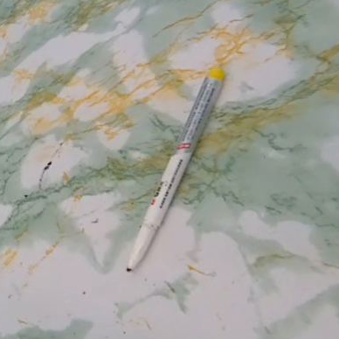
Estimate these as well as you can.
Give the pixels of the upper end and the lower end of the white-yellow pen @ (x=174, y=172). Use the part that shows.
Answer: (x=219, y=69) and (x=130, y=272)
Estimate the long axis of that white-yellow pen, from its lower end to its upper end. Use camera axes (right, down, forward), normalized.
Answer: (0.39, -0.90, 0.20)
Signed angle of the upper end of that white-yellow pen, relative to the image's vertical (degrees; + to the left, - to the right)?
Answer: -24
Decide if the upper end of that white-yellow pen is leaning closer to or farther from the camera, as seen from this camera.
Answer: Farther.
